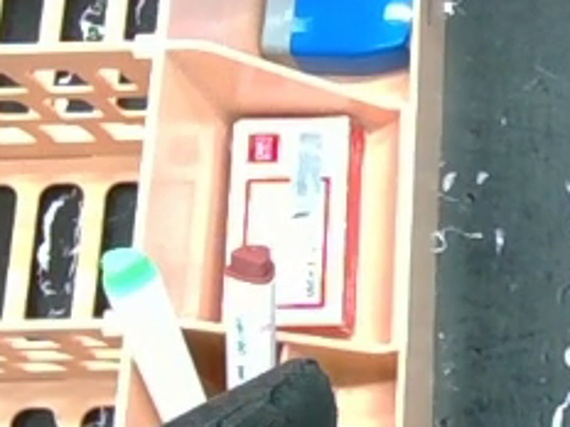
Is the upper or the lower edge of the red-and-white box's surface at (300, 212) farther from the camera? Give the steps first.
Normal (right, down, forward): (-0.30, -0.29, -0.91)
Result: The upper edge.
